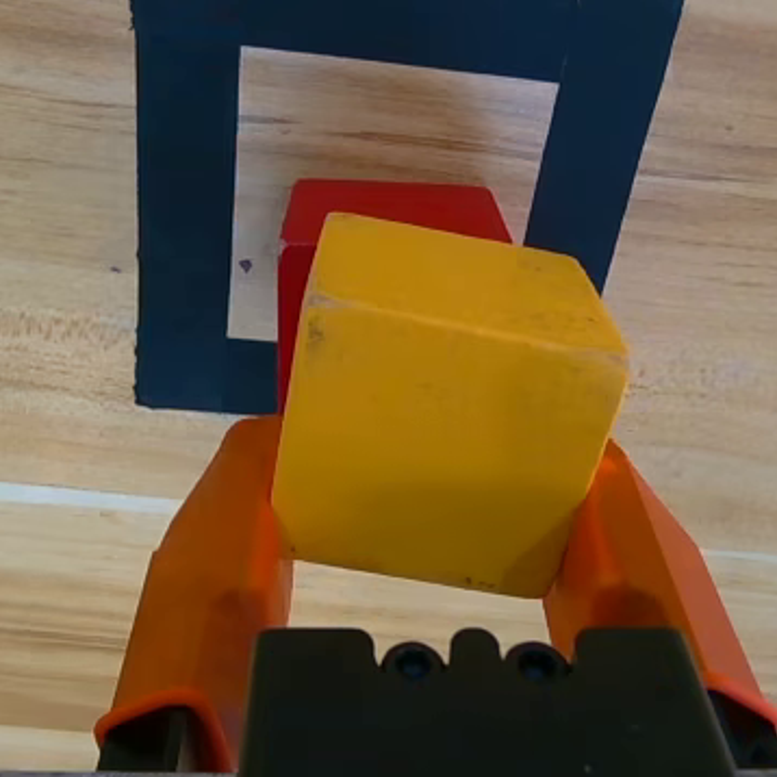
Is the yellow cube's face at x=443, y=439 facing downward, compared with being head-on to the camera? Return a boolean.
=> True
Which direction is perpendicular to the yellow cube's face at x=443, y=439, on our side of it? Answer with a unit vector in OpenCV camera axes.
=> x=0.00, y=0.46, z=-0.89
